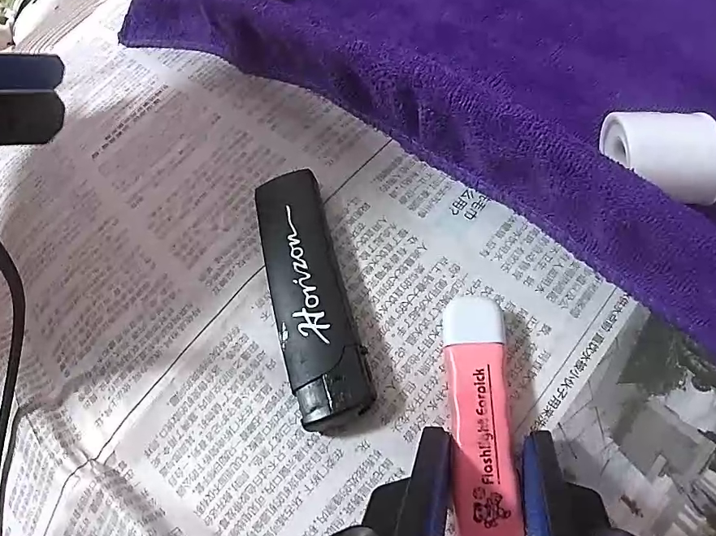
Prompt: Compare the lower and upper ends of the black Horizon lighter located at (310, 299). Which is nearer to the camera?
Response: lower

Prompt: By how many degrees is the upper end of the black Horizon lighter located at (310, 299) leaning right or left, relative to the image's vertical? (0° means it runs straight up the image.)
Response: 12° left

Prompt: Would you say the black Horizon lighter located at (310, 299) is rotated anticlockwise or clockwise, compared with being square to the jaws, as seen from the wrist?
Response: anticlockwise

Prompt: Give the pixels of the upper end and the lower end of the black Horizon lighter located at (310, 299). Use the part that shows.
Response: (286, 172) and (341, 425)

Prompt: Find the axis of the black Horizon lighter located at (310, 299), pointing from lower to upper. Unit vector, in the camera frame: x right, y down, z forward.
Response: (-0.23, -0.85, 0.48)

